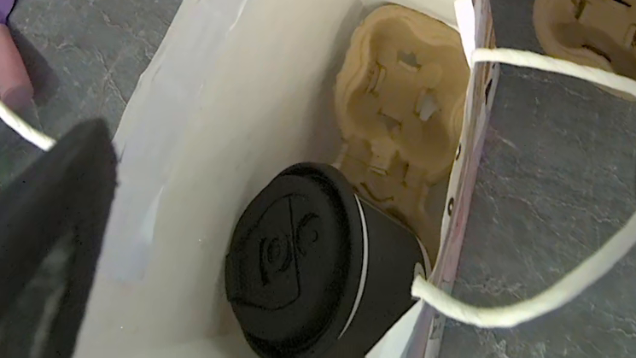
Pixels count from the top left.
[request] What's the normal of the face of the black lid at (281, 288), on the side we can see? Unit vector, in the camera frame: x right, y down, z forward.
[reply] (-0.54, -0.26, -0.80)
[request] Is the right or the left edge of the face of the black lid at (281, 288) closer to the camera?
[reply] Right
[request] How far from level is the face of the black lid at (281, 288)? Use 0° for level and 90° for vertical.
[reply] 19 deg
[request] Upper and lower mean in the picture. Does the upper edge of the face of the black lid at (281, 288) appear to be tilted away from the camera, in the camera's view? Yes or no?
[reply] Yes
